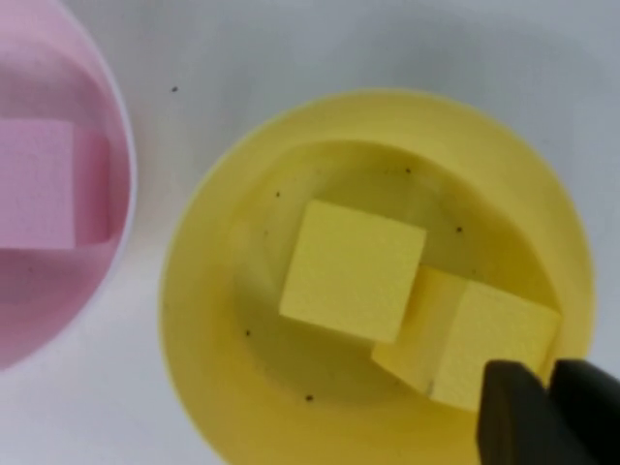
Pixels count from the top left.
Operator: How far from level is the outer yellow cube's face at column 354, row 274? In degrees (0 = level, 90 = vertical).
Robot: 2 degrees
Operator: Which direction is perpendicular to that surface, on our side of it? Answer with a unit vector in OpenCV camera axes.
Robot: [0.06, 0.05, -1.00]
